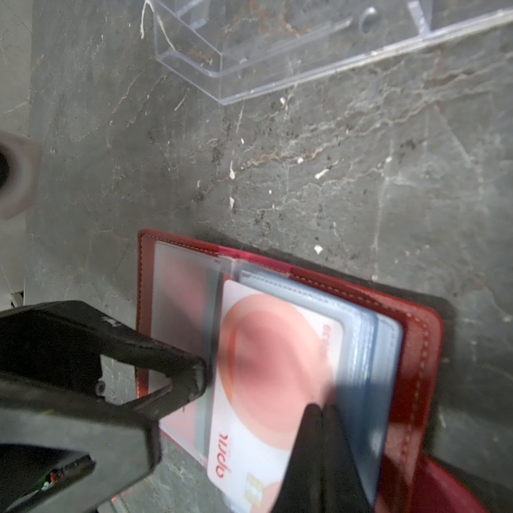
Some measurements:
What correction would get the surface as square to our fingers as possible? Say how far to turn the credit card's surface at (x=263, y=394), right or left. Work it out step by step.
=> Normal (right, down, forward): (-0.73, 0.03, -0.68)
Fingers: (0.18, -0.47, 0.86)
Result: Turn it 38° right.
